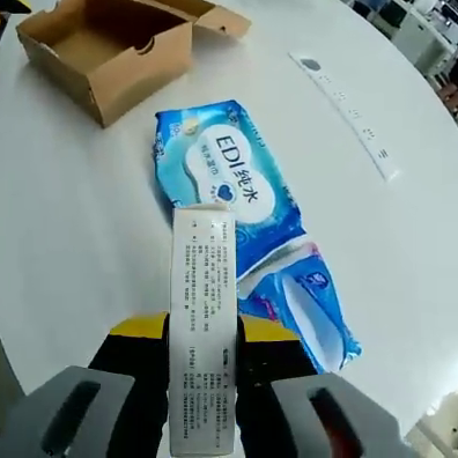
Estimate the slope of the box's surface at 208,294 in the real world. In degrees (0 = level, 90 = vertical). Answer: 7°.
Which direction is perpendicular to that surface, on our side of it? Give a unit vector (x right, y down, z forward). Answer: [0.13, -0.34, -0.93]
